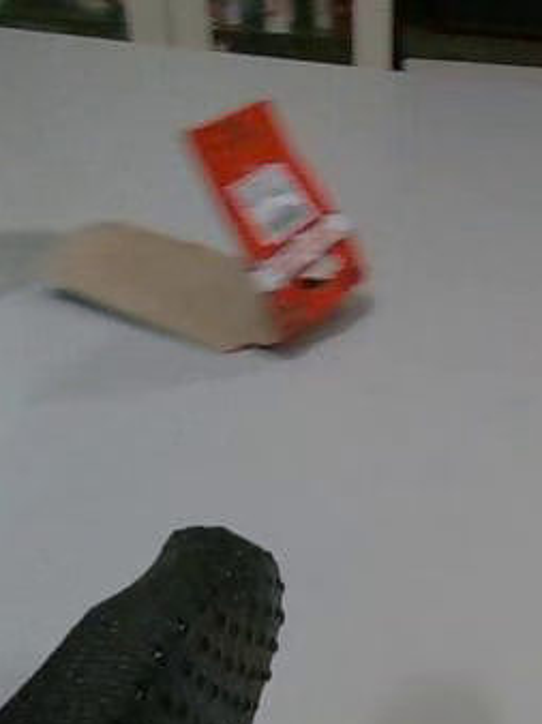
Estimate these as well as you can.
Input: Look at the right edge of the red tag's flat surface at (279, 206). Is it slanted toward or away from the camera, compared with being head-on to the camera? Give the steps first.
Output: Normal (right, down, forward): (0.54, -0.22, -0.81)
Result: Away
